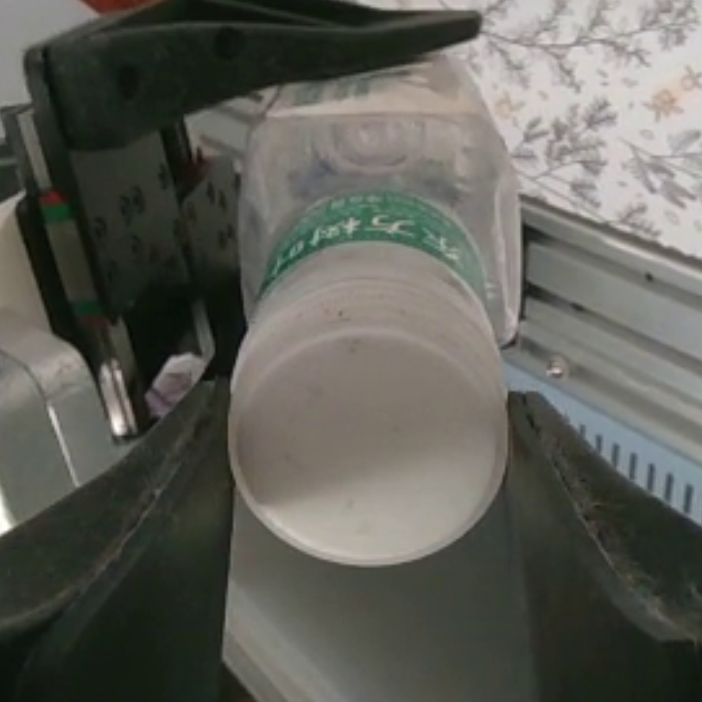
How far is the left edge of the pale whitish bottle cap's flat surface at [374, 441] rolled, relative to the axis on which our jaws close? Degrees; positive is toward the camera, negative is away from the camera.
-1
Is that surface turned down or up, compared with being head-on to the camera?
Down.
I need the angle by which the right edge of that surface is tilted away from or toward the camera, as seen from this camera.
2° toward.
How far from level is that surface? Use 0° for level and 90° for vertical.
51°.
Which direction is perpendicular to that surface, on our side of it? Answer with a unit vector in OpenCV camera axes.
[-0.06, 0.38, -0.92]
